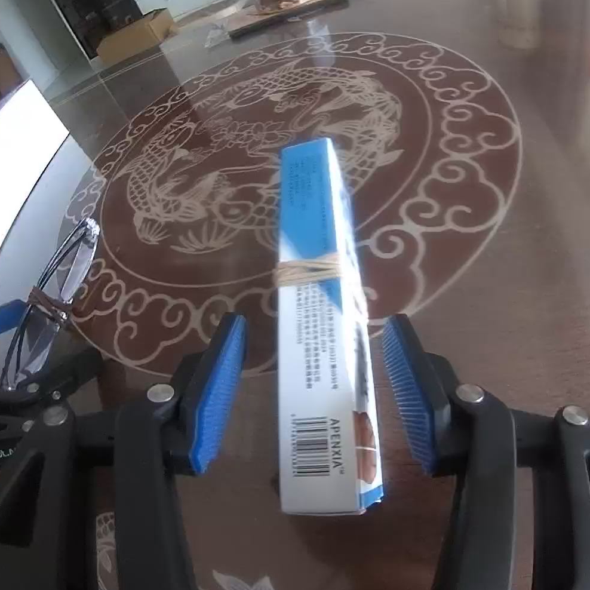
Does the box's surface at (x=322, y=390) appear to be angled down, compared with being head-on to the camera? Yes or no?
no
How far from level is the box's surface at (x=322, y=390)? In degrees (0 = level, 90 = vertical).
1 deg
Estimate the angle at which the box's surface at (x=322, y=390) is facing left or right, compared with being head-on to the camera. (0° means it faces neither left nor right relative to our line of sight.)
14 deg left
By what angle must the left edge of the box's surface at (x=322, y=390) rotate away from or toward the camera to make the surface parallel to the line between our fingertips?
turn it 15 deg toward the camera
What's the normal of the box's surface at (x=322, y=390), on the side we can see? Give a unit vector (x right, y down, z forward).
(-0.29, -0.44, -0.85)
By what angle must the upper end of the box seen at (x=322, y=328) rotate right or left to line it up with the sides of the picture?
turn it 3 deg right
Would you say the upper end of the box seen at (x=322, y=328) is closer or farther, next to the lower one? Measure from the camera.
farther
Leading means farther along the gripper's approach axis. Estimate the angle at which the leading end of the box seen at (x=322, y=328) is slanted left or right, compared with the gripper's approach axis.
3 deg left
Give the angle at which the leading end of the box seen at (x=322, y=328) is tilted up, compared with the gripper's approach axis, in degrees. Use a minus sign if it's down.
36
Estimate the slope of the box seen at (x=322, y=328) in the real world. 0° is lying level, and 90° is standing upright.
0 deg
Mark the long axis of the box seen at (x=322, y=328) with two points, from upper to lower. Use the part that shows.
(x=310, y=139) and (x=333, y=514)
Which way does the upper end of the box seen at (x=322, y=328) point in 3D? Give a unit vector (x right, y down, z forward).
(-0.02, -0.88, 0.48)
